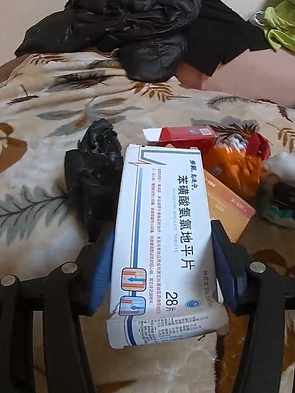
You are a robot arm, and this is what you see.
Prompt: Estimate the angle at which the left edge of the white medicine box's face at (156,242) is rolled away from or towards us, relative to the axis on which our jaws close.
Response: towards by 5°

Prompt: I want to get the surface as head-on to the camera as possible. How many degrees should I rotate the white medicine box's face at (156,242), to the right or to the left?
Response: turn it left by 4°

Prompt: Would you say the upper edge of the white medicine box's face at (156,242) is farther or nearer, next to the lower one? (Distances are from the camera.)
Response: farther

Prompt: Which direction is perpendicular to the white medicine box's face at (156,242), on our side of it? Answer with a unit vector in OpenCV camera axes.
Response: x=0.03, y=-0.52, z=-0.85

